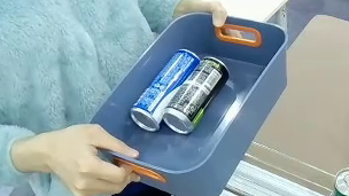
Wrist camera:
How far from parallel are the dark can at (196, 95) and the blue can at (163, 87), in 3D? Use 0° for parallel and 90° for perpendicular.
3 degrees
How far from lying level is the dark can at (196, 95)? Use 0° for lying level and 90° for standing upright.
1 degree
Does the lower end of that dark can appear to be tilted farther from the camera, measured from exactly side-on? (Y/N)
N
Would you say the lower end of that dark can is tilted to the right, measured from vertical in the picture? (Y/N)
N
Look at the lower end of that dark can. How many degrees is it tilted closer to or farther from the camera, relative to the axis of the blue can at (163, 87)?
3 degrees closer
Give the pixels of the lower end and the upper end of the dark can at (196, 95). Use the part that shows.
(171, 129) and (220, 61)
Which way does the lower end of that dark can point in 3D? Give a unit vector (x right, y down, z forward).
[-0.51, 0.71, -0.48]
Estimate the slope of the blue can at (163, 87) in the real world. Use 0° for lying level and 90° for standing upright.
4 degrees
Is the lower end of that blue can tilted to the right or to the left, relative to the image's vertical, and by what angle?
36 degrees left
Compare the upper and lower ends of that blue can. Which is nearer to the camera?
lower
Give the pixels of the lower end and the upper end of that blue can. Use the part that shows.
(137, 125) and (191, 51)
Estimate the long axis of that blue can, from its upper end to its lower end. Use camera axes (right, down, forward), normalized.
[-0.51, 0.74, -0.44]
